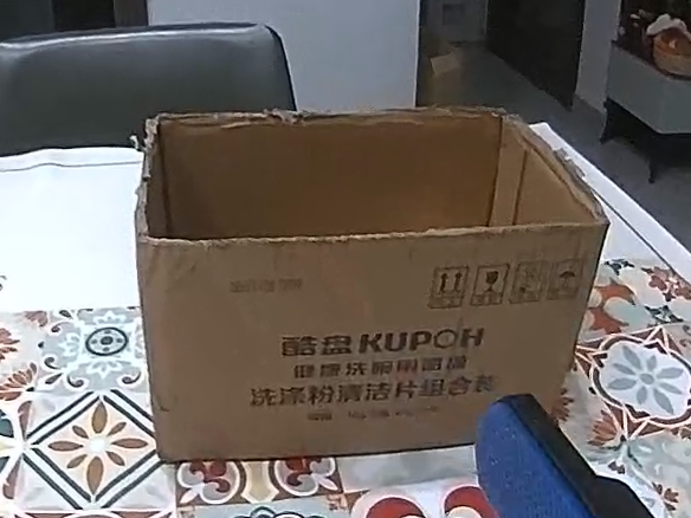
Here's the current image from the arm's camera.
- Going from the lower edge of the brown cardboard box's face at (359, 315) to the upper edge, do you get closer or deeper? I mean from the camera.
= Closer.
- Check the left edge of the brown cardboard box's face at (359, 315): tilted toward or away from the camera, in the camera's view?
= Toward.
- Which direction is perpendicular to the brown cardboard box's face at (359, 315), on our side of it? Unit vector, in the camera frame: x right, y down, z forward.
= (0.15, 0.57, -0.81)
